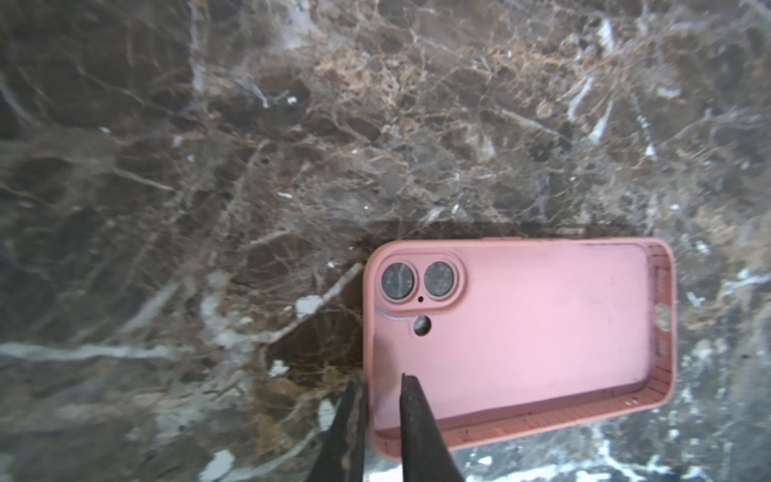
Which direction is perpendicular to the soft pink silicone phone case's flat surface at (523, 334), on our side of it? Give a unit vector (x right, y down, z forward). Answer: (0.24, 0.00, -0.97)
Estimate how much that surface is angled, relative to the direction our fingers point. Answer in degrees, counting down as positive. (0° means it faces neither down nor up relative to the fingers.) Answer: -26
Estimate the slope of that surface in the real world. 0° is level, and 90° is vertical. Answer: 0 degrees
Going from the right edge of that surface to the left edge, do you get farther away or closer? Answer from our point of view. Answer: closer
